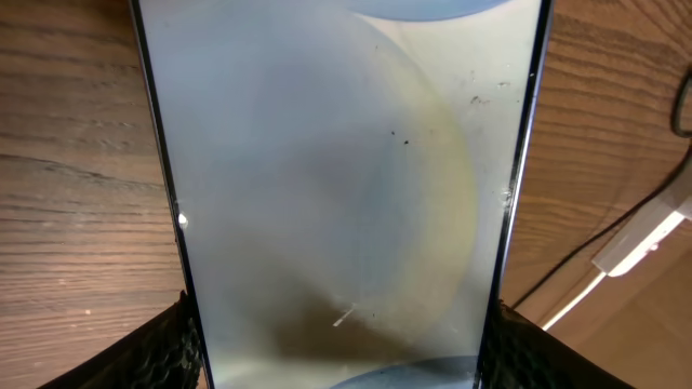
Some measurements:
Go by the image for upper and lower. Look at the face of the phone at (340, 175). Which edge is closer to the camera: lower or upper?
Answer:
upper
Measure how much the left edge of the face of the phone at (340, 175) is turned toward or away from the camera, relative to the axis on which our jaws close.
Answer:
1 degree away
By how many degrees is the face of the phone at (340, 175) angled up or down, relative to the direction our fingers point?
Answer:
4 degrees up
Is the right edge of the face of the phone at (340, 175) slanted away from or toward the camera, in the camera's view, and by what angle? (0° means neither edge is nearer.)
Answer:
3 degrees toward
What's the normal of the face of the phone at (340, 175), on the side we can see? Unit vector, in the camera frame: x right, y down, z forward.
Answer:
(-0.03, 0.38, -0.93)
